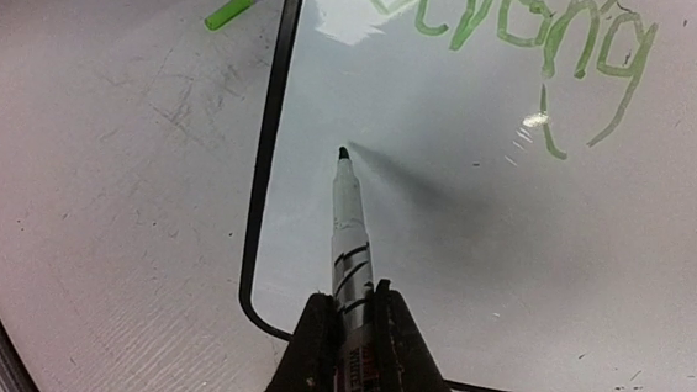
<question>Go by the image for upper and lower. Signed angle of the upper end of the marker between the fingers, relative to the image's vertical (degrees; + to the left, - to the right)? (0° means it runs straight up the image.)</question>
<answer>4</answer>
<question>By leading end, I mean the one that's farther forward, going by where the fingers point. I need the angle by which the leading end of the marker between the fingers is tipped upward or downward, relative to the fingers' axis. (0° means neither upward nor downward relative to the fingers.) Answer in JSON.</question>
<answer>{"direction": "up", "degrees": 2}</answer>
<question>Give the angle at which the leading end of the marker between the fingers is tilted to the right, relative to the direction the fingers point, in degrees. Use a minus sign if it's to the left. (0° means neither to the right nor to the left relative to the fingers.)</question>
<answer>-3</answer>
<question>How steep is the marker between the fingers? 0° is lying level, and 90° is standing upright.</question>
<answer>27°.</answer>
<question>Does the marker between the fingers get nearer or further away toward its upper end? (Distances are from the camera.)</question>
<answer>Further away.</answer>
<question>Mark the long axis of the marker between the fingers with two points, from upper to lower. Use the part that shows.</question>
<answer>(343, 147) and (362, 391)</answer>
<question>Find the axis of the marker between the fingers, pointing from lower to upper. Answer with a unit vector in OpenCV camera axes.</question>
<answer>x=-0.05, y=-0.66, z=0.75</answer>
